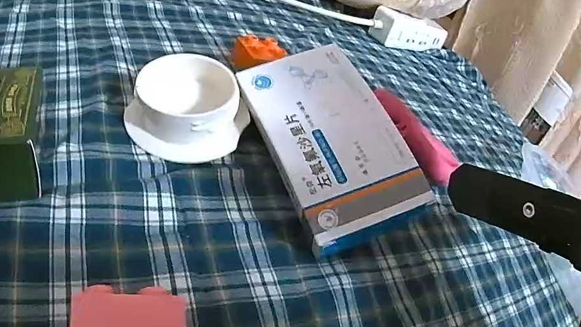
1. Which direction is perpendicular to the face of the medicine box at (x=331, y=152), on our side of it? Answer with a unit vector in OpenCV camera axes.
x=0.02, y=-0.51, z=-0.86
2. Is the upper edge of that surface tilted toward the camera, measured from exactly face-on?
no
